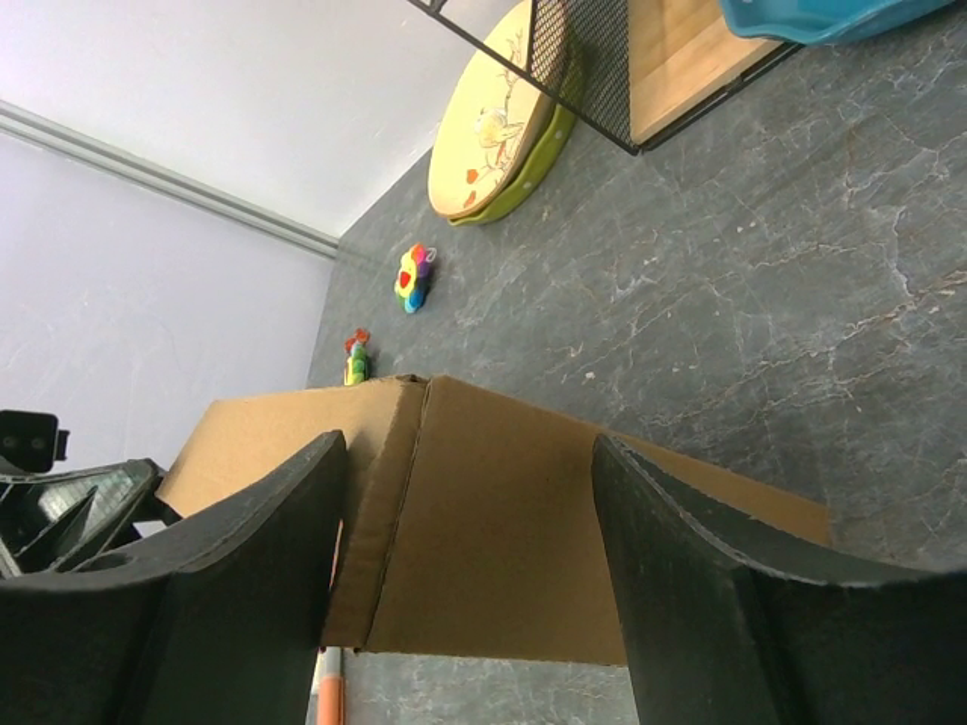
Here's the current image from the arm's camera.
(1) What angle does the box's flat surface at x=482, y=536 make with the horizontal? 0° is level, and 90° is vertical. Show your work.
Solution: Normal (right, down, forward): (0.54, -0.19, -0.82)
Up: (-0.81, -0.28, -0.51)
Result: 88°
